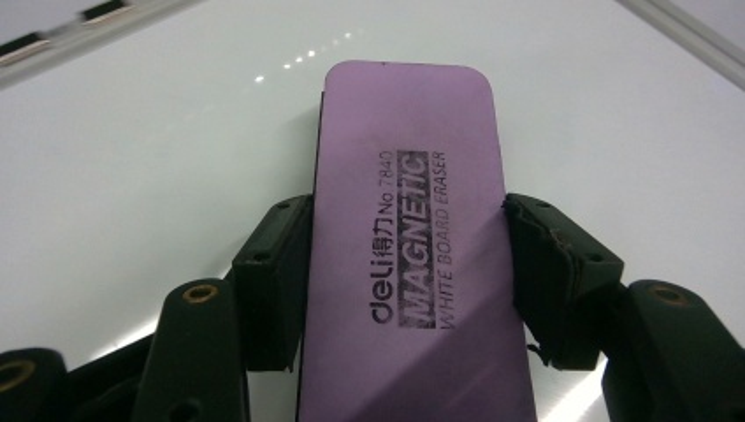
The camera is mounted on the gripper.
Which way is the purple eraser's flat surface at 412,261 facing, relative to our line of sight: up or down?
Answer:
Up
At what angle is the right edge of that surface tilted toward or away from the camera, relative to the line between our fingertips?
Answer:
Away by 3 degrees
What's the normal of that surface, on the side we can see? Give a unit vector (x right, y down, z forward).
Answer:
[0.06, -0.37, -0.93]
